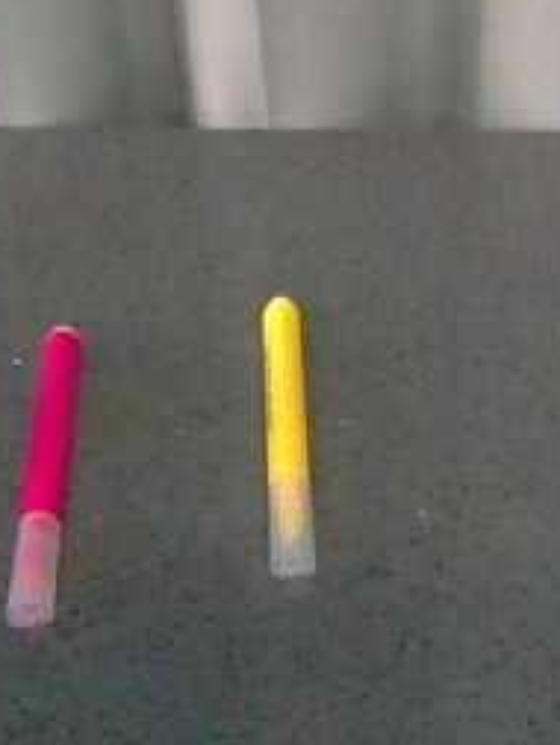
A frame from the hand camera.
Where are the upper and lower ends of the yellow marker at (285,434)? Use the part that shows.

(280,298) and (290,578)

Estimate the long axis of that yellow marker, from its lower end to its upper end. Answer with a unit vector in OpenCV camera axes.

[-0.03, -0.72, 0.70]

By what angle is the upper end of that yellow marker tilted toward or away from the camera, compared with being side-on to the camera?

away by 42 degrees

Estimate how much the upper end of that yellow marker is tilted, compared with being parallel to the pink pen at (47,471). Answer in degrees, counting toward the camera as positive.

1

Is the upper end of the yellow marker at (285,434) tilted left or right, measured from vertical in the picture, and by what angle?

left by 2 degrees

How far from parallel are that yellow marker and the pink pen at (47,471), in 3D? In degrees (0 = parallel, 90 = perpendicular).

3 degrees

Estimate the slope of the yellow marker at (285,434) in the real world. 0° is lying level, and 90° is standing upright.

2 degrees

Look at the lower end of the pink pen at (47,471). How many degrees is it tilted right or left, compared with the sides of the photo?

left by 8 degrees

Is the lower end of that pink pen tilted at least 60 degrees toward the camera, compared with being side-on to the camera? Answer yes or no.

no

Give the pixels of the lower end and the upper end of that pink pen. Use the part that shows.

(26,626) and (66,328)

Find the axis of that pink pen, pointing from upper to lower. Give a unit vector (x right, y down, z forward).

[0.07, 0.70, -0.71]

